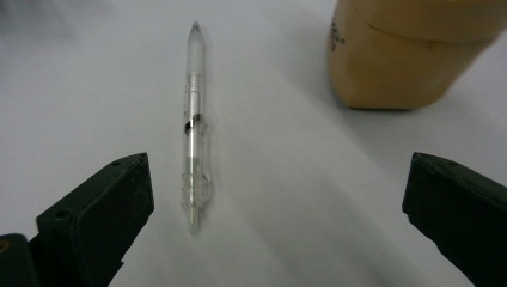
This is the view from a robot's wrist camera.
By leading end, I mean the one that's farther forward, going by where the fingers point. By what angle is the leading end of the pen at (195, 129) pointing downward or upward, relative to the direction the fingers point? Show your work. Ends: upper (194, 23); lower (197, 232)
Axis, lower to upper (right, down, forward): (-0.11, -0.90, 0.43)
Fingers: (-0.01, -0.31, 0.95)
Result: 46 degrees up
